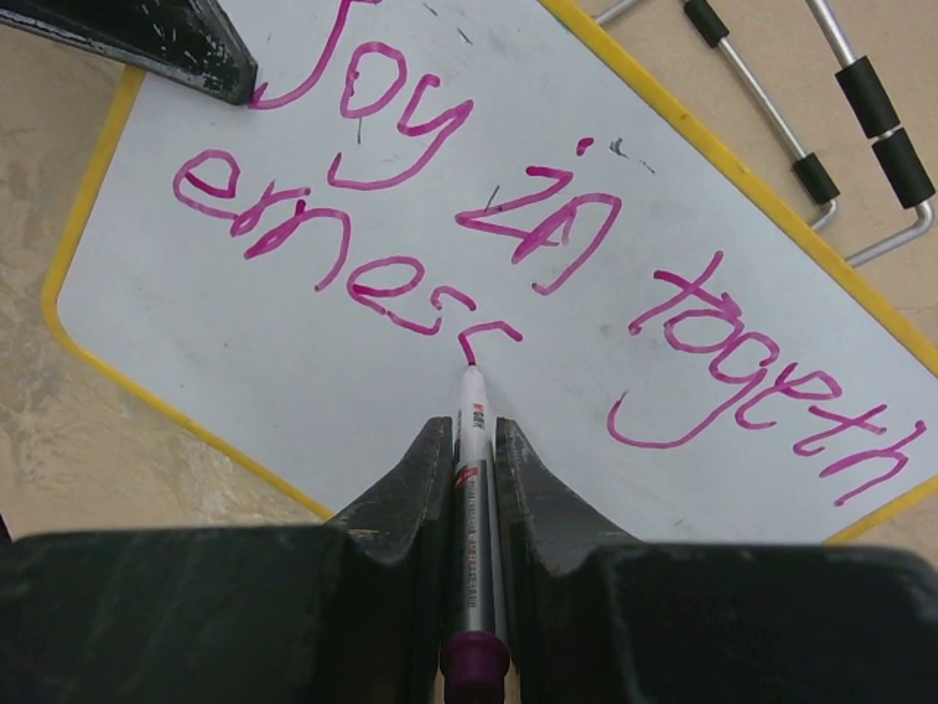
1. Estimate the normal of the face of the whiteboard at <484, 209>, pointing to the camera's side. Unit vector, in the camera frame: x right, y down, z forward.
(-0.15, 0.45, -0.88)
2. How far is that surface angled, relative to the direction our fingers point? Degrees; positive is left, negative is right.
8
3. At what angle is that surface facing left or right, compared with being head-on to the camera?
left by 7 degrees
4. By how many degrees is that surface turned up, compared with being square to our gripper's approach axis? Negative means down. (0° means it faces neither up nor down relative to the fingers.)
22
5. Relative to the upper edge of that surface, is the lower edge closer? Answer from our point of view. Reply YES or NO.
NO
